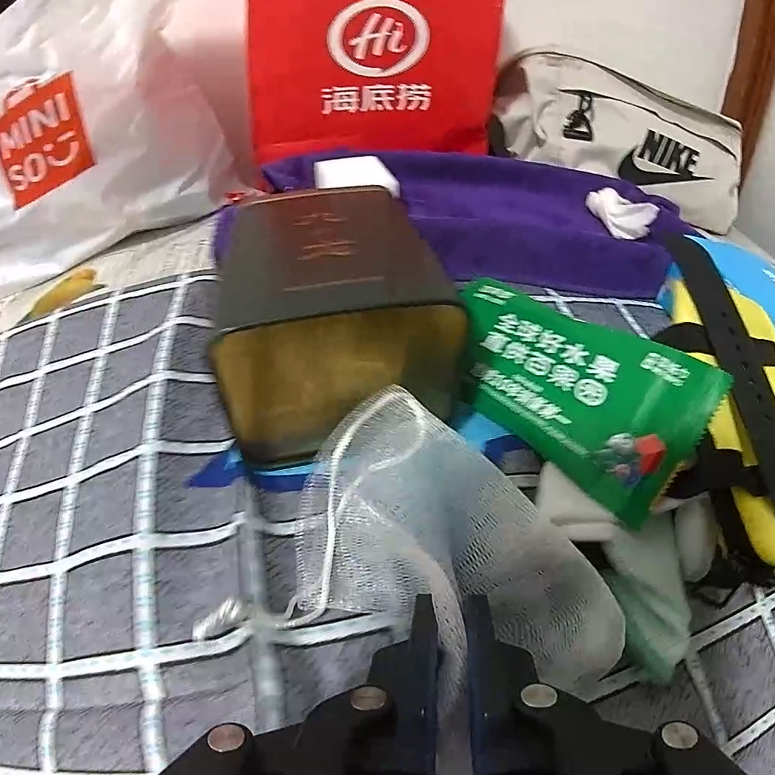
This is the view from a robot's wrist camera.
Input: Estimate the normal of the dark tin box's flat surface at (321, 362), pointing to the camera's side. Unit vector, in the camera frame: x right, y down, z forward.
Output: (0.20, 0.66, -0.72)
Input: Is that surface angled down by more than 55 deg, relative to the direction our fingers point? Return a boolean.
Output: false
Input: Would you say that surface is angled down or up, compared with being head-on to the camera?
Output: down
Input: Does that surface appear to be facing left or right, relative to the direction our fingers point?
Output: right
